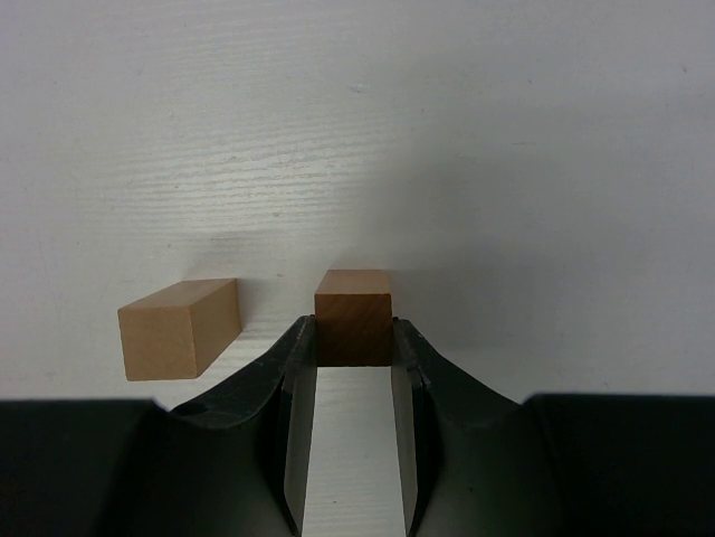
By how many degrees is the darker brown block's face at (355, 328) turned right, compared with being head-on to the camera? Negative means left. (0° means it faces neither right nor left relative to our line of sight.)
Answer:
-4
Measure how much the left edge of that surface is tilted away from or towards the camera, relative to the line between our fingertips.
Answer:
3° away.
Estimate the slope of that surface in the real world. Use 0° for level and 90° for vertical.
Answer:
2°.
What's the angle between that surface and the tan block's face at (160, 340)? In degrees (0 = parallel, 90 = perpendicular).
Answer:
4°.
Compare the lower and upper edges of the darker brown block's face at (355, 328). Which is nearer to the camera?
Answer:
Upper.
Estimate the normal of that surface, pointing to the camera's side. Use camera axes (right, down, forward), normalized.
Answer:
x=-0.06, y=0.14, z=-0.99
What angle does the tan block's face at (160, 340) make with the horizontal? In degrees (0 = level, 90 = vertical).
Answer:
2°.
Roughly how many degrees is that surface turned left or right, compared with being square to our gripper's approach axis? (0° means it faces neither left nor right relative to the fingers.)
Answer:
1° right.
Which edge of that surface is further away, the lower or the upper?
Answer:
Lower.
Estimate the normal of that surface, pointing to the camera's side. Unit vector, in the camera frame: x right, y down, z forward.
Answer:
x=0.01, y=0.14, z=-0.99
